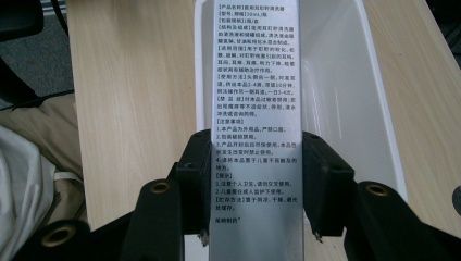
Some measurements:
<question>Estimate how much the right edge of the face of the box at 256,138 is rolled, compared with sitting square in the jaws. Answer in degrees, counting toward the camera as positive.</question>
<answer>-2</answer>
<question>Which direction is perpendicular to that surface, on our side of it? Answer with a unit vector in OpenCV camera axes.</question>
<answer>x=0.03, y=-0.13, z=-0.99</answer>
